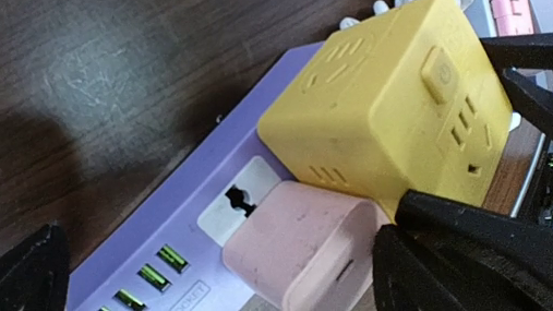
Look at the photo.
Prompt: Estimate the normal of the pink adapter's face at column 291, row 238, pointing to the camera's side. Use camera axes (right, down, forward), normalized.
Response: (-0.61, -0.62, -0.49)

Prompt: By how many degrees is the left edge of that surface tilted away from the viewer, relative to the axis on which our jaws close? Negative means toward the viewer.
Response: 42

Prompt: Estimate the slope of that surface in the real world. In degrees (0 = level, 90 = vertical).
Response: 88 degrees.

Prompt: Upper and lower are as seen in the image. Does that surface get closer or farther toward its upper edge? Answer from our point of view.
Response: Farther.

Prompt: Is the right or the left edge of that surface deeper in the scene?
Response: The left edge.

